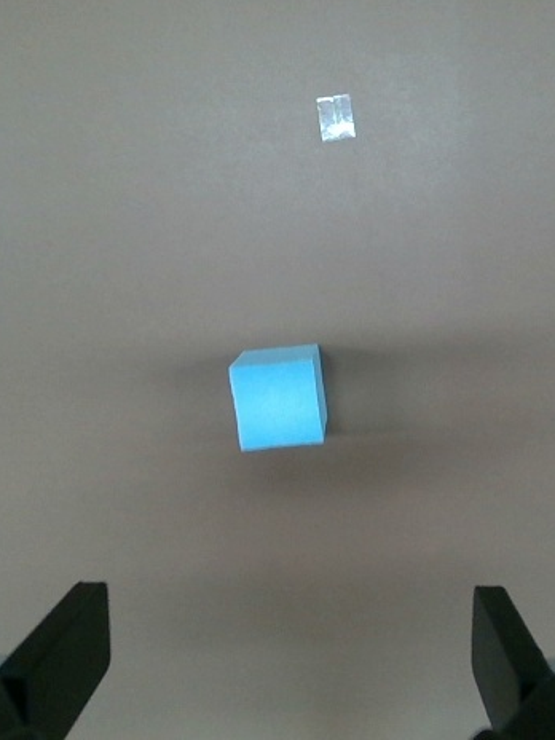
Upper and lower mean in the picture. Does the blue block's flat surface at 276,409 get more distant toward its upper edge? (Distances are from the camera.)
Nope

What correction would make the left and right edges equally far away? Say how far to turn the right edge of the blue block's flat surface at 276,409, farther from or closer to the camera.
Turn it farther from the camera by 5°

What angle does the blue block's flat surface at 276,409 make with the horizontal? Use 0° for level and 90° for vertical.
4°

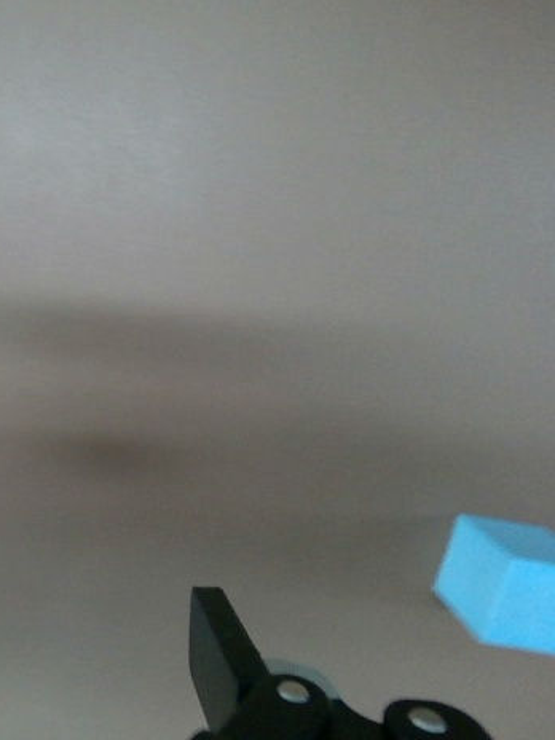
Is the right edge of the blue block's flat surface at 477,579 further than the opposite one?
Nope

